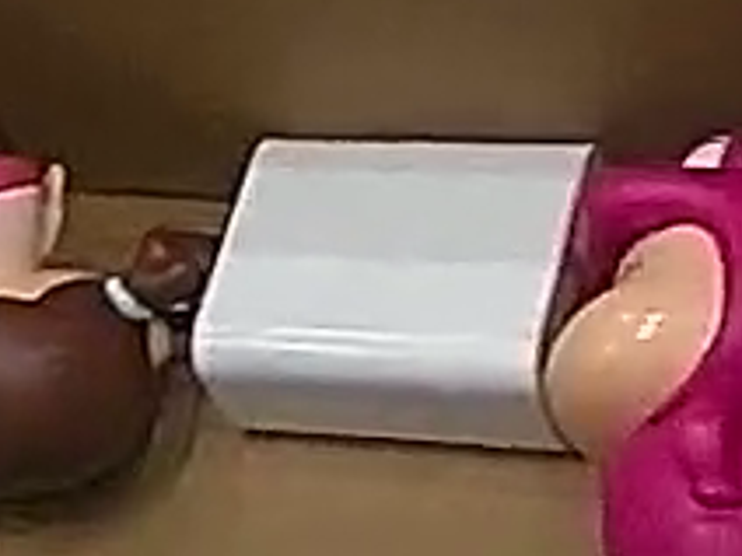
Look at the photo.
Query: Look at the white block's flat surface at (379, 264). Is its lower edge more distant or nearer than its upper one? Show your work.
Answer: Normal (right, down, forward): [-0.39, -0.33, -0.86]
Result: nearer
